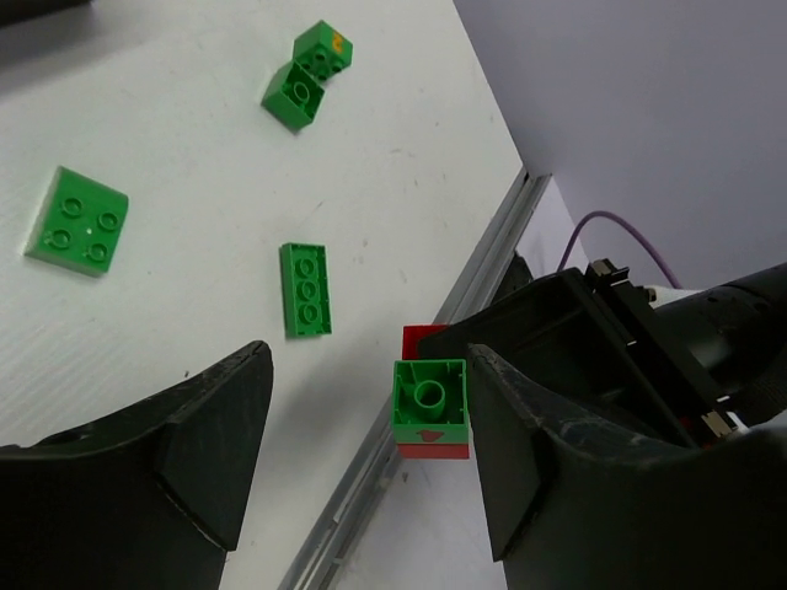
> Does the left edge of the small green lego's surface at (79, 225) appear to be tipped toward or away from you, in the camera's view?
Toward.
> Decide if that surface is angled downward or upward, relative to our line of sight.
Up.
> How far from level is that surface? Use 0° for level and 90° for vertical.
2 degrees.
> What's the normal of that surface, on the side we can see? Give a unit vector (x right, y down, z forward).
(0.77, -0.12, -0.62)
